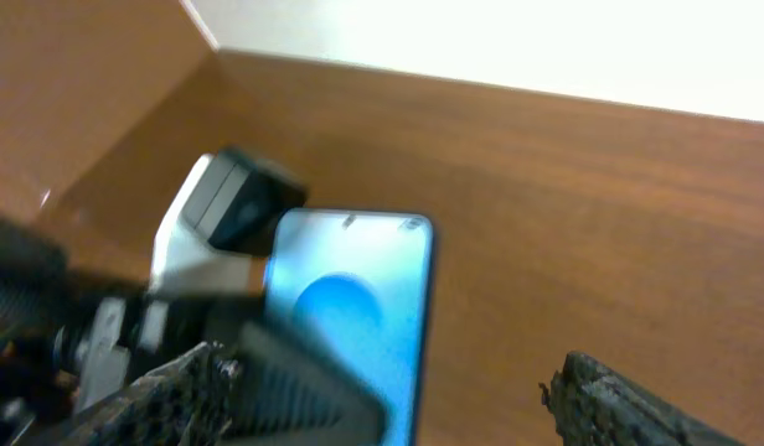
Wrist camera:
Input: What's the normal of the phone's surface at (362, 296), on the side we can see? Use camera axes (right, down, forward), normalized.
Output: [-0.36, -0.13, -0.93]
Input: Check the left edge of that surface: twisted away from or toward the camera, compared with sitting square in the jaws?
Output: Away.
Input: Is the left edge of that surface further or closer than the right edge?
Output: Further.
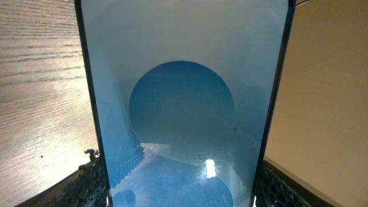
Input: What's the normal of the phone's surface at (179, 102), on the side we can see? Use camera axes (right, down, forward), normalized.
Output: [-0.02, 0.30, -0.95]
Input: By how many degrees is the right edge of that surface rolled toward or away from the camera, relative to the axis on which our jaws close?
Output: Toward by 1 degree.
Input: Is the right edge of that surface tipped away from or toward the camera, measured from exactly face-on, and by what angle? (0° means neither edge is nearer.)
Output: Toward by 3 degrees.
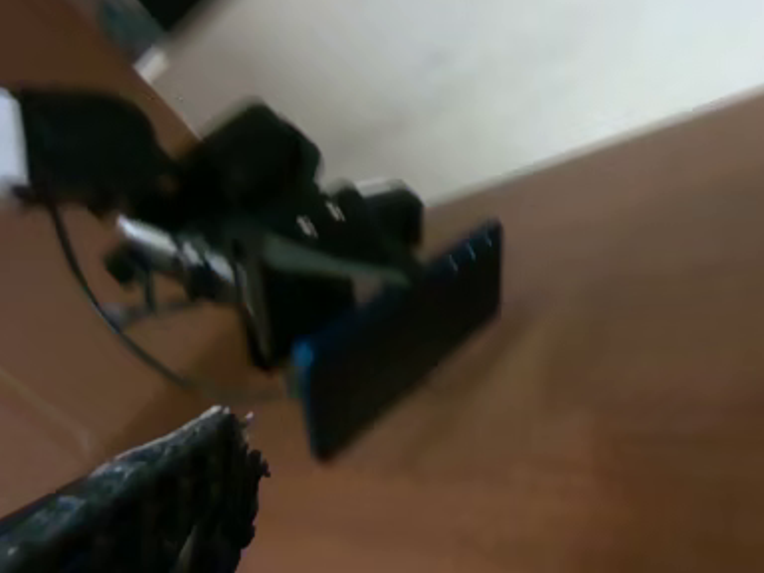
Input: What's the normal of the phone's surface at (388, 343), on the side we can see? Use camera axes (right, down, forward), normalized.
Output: [0.71, 0.34, -0.62]
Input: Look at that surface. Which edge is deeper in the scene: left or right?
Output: Right.
